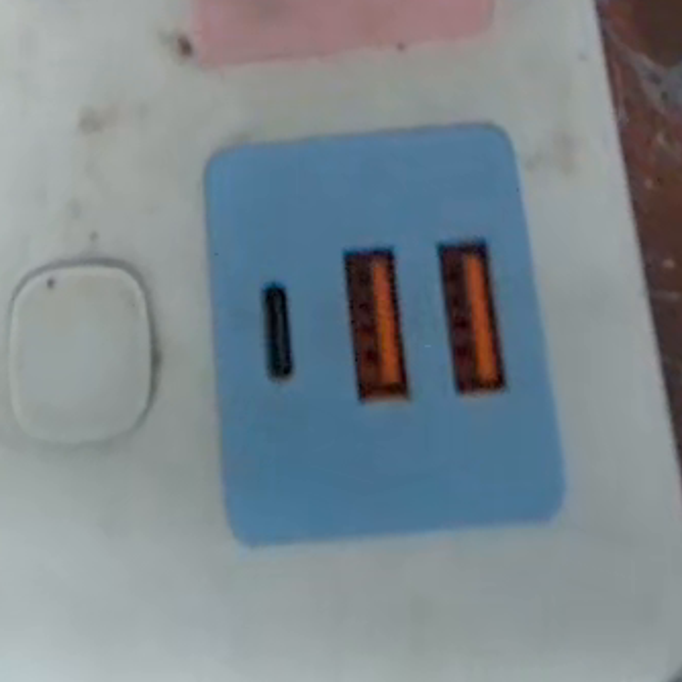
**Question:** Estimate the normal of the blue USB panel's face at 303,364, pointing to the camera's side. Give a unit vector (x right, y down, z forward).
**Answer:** x=0.02, y=0.11, z=-0.99

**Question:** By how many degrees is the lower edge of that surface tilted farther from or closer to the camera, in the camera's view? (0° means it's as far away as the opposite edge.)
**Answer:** 7 degrees farther

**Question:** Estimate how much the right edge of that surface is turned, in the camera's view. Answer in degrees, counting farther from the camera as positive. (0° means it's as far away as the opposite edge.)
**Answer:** 0

